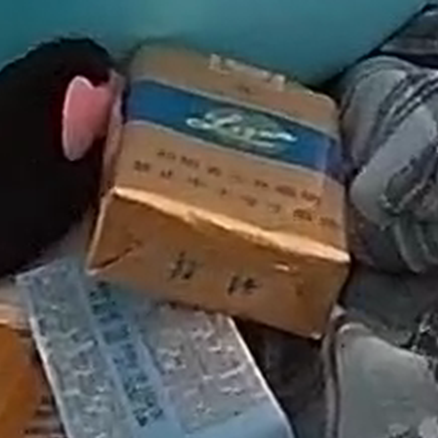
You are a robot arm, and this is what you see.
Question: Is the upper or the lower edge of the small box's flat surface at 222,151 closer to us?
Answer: The lower edge.

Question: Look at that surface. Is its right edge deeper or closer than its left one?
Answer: Deeper.

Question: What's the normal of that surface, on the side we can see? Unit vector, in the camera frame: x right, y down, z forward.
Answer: (0.29, -0.83, -0.48)

